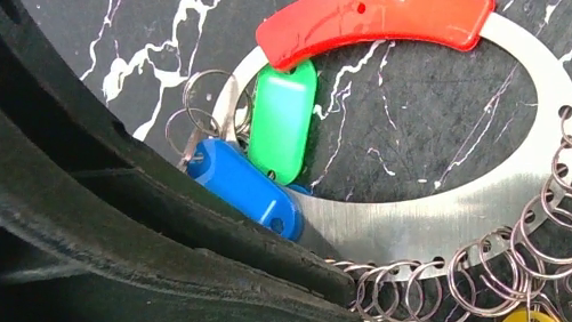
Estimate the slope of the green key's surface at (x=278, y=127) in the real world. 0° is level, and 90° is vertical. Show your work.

Normal (right, down, forward): x=-0.56, y=0.01, z=-0.83
Up: x=-0.65, y=-0.02, z=-0.76
Result: 7 degrees

